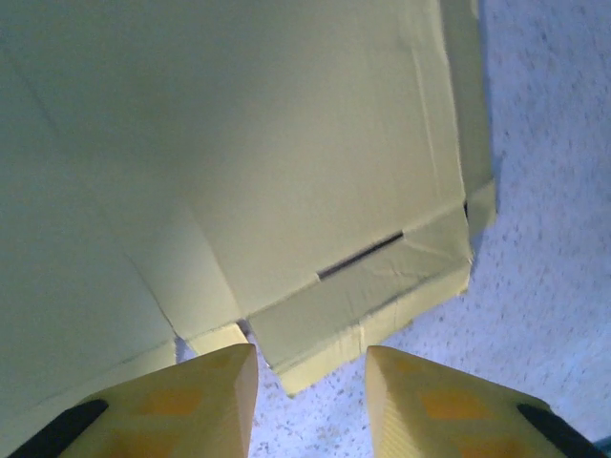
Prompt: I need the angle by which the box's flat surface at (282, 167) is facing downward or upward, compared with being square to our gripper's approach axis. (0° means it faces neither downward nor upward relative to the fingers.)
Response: 8 deg up

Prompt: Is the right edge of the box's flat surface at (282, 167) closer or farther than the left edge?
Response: Farther

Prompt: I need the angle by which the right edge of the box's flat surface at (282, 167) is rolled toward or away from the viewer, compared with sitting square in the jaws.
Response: 21 deg away

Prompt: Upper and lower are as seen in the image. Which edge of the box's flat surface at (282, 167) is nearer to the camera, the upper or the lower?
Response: Upper

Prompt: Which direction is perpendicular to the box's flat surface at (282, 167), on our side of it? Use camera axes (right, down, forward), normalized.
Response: (0.35, 0.31, -0.89)

